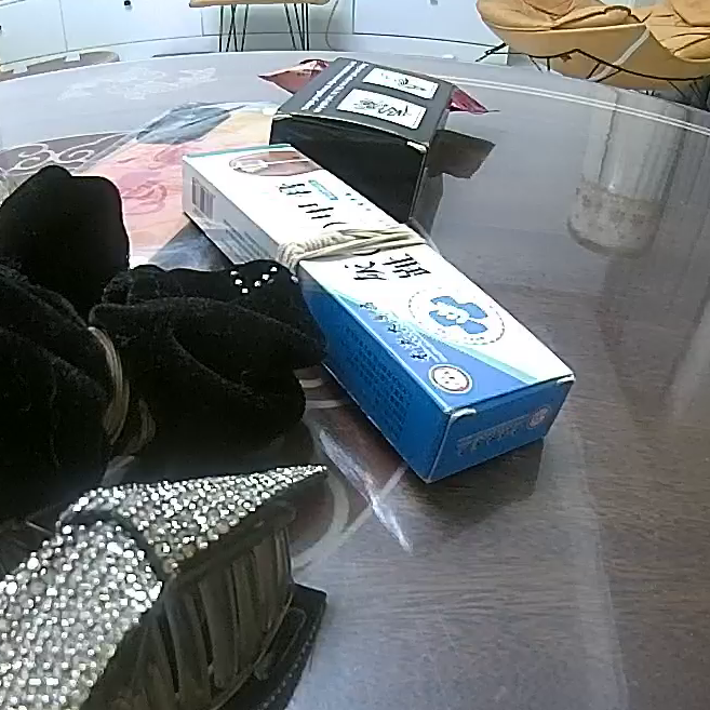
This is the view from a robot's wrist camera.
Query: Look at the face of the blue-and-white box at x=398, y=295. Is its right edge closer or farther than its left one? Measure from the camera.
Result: farther
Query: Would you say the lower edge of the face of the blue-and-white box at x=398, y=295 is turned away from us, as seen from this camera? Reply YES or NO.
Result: NO
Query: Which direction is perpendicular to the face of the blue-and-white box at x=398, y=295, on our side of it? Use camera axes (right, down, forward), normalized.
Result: (0.15, -0.77, -0.62)
